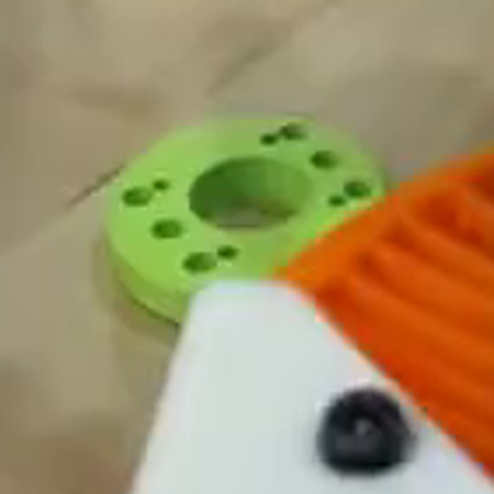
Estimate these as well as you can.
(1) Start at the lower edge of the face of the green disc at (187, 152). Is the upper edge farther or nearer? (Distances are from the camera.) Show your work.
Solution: Normal (right, down, forward): [-0.09, -0.75, -0.66]
Result: farther
